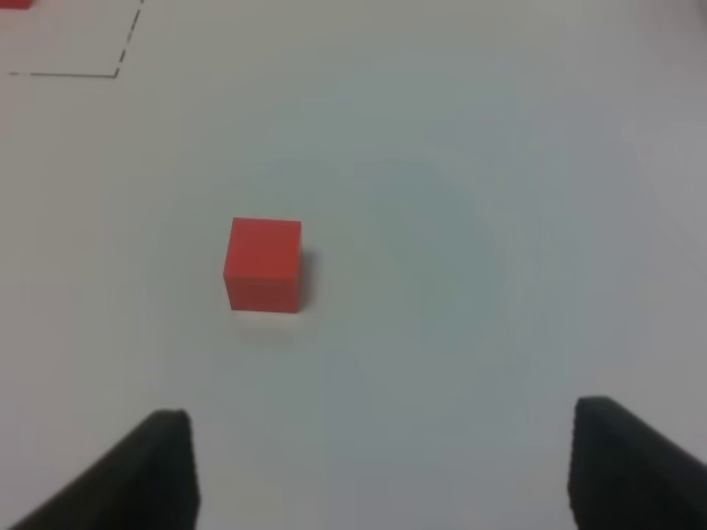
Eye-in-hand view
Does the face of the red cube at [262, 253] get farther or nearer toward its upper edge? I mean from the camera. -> Farther
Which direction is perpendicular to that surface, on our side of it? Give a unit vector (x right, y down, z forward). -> (0.05, -0.57, -0.82)
